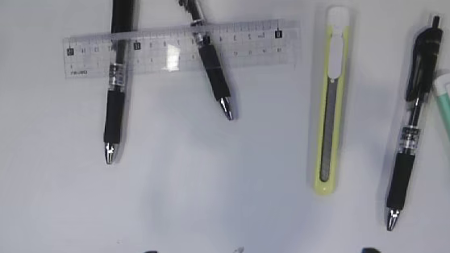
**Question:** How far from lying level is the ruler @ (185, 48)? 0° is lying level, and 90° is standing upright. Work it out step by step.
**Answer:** Ends: right (299, 39); left (61, 57)
Axis, left to right (right, down, forward): [0.98, -0.06, -0.18]
Up: [-0.20, -0.08, -0.98]
Result: 1 degree.

